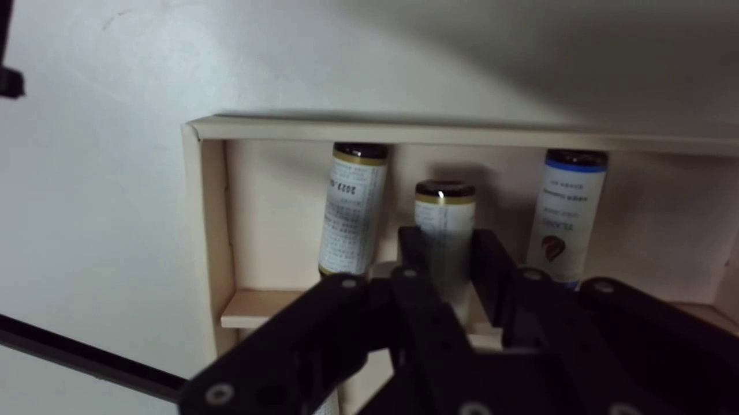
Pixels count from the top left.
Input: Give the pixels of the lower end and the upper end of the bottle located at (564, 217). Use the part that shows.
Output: (552, 283) and (577, 149)
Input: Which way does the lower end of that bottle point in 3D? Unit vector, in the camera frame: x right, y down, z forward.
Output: x=-0.03, y=0.95, z=0.31
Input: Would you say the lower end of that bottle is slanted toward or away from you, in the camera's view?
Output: away from me
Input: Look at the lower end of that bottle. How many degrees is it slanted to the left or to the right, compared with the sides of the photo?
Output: to the left by 11°
